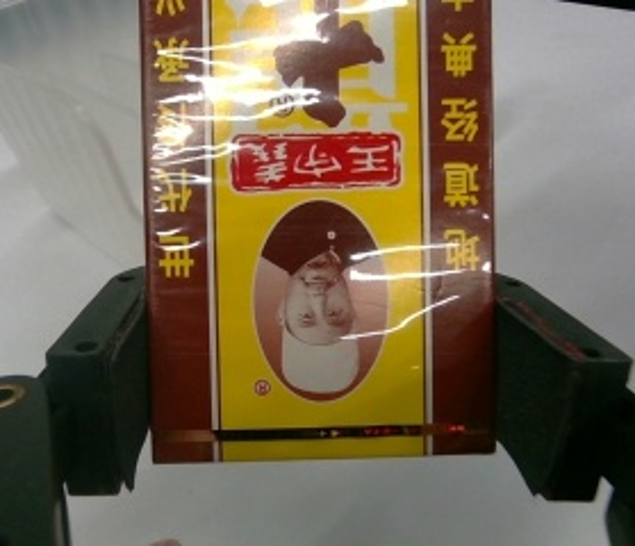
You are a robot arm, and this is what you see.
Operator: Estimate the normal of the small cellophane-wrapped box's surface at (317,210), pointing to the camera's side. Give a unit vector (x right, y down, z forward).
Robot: [0.10, 0.12, -0.99]
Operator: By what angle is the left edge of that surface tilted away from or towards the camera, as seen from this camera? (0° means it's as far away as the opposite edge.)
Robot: 6 degrees towards
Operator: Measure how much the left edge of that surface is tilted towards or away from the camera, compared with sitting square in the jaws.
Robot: 0 degrees
